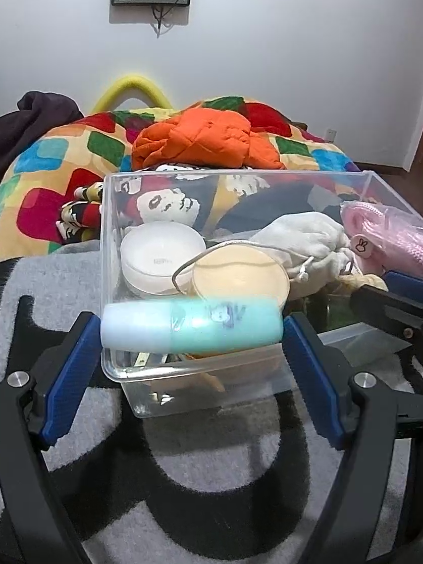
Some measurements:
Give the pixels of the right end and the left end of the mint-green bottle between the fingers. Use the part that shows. column 282, row 323 and column 100, row 327
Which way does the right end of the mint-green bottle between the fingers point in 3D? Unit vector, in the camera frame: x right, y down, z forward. (0.99, -0.02, 0.14)
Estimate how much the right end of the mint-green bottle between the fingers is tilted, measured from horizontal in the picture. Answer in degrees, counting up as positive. 1
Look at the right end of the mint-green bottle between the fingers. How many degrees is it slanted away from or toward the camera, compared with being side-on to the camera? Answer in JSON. {"direction": "away", "degrees": 4}
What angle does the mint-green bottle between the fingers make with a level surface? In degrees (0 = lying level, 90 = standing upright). 3°
